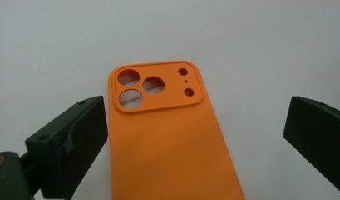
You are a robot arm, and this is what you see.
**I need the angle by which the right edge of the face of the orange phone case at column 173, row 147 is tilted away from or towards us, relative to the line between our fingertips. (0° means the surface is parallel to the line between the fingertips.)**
away by 6 degrees

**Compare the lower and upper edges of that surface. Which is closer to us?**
lower

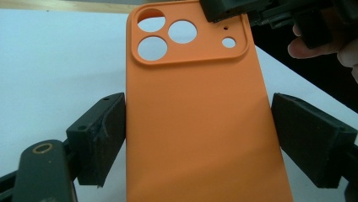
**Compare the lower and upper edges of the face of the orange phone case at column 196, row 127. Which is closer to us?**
lower

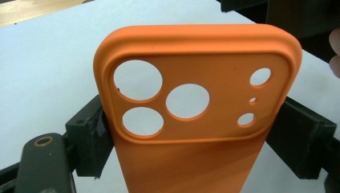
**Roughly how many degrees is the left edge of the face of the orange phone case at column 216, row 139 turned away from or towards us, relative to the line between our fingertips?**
towards by 4 degrees

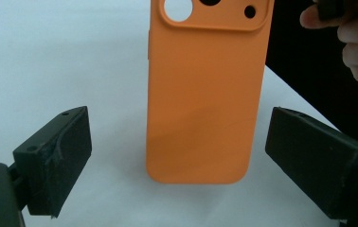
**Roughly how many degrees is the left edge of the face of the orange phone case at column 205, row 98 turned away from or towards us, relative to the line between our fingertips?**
towards by 2 degrees

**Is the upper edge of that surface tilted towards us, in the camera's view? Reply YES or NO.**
YES

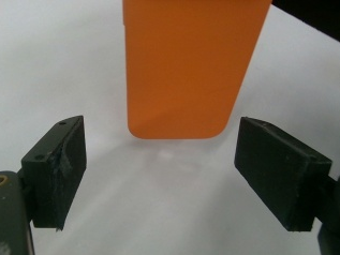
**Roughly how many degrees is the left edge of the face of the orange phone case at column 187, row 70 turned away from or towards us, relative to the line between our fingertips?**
away by 2 degrees

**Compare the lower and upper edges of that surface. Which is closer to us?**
upper

